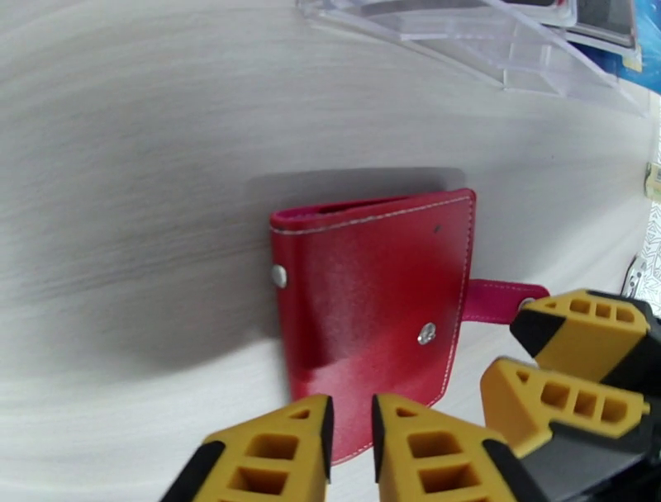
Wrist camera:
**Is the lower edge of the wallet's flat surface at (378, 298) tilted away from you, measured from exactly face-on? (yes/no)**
yes

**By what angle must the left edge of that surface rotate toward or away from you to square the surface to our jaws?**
turn it away from me by 31°

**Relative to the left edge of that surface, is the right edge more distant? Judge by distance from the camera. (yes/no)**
yes

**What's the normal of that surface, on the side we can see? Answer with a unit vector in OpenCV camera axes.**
[0.50, 0.27, -0.82]

